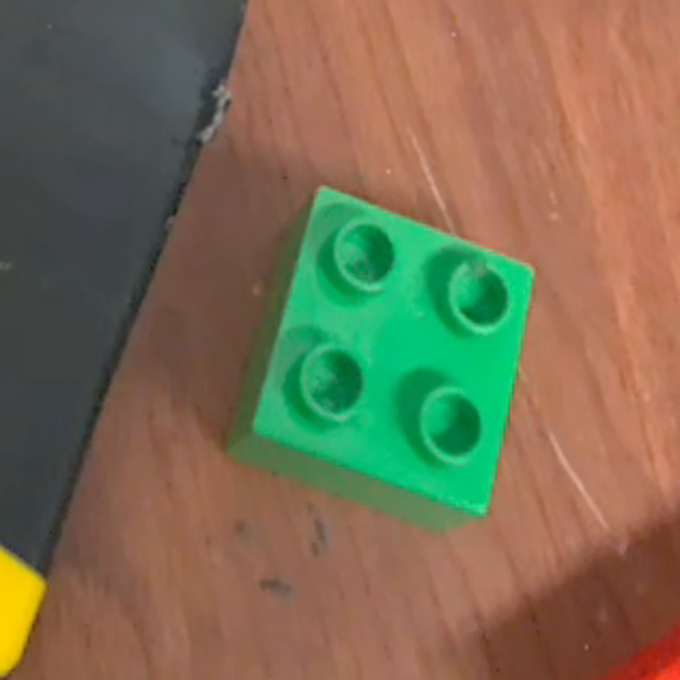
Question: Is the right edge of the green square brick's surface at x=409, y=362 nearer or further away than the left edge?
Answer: further away

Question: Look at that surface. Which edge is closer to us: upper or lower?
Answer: lower

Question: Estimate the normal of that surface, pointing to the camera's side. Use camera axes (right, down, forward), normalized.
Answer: (0.21, -0.21, -0.96)

